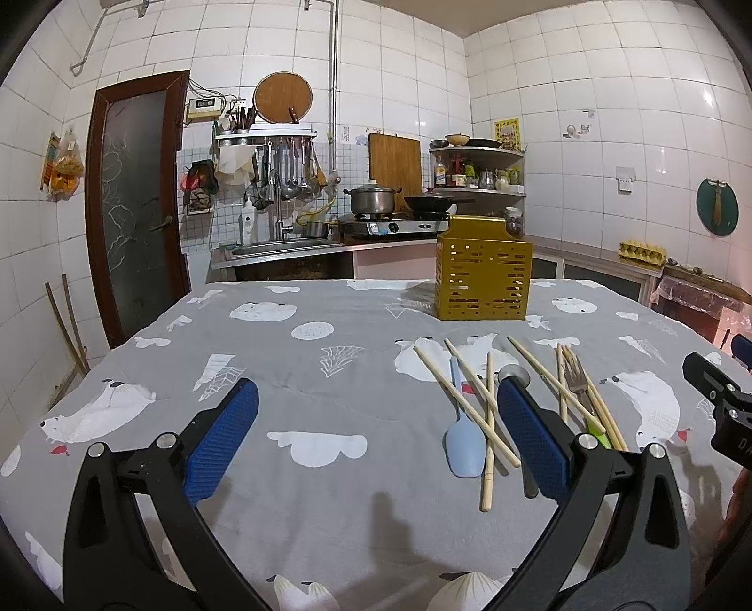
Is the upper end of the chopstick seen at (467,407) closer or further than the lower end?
Further.

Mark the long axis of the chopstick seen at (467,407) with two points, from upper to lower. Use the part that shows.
(414,346) and (519,466)

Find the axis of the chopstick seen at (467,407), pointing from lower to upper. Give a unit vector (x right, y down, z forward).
[-0.24, -0.28, 0.93]

